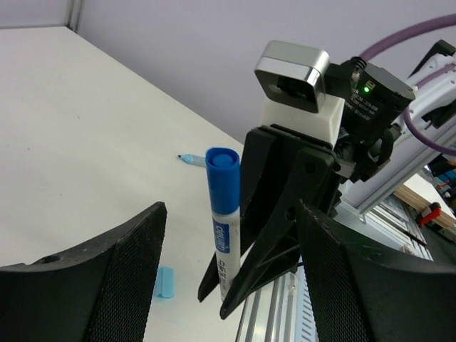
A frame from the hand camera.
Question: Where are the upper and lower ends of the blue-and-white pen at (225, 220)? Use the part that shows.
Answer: (220, 147) and (230, 299)

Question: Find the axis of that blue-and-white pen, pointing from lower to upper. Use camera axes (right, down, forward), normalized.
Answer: (-0.03, -0.74, -0.68)

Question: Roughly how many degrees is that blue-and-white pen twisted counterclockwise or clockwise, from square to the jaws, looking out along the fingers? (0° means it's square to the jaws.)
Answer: 1° counterclockwise

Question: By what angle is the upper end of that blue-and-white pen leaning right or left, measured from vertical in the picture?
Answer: 4° left

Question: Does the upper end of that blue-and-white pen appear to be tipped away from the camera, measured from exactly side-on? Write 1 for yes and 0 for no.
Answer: 0

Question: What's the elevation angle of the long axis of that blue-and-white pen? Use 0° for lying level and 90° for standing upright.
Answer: 59°

